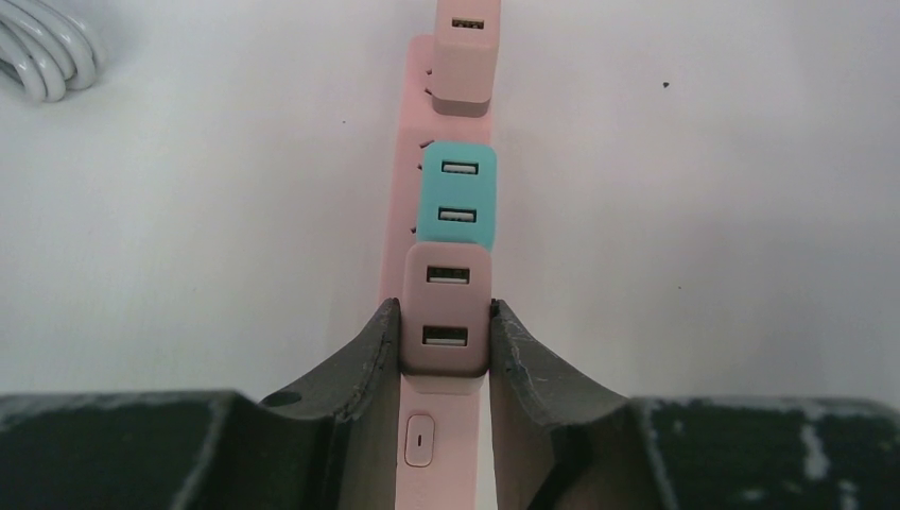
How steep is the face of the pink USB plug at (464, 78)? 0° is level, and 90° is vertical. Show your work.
Normal (right, down, forward): x=-0.04, y=0.87, z=-0.50
Up: x=0.02, y=-0.31, z=-0.95
Result: 78 degrees
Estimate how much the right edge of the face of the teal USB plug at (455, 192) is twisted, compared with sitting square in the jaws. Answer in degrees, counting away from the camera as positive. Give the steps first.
Normal (right, down, forward): x=0.02, y=-0.25, z=-0.97
Line between the fingertips: x=1.00, y=-0.01, z=-0.01
Result: 2
